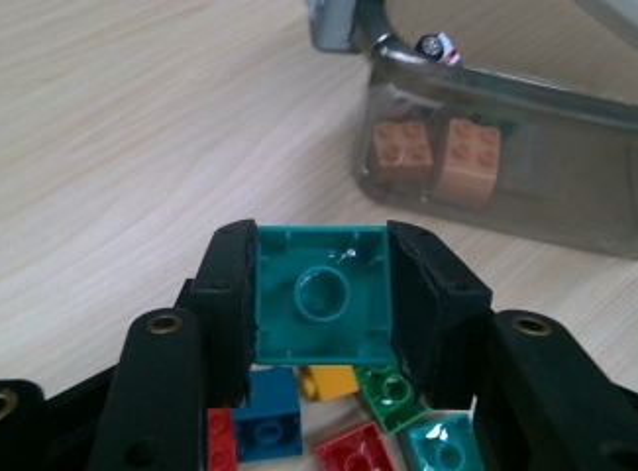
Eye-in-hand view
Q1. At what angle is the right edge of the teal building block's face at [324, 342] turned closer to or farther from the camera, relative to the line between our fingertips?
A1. 3 degrees closer to the camera

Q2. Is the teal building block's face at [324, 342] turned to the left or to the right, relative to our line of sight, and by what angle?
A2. 2 degrees to the right

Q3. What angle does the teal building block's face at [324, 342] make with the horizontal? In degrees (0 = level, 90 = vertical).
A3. 9 degrees

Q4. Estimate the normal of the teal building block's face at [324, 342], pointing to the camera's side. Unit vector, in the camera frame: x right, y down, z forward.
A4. (0.02, -0.24, -0.97)

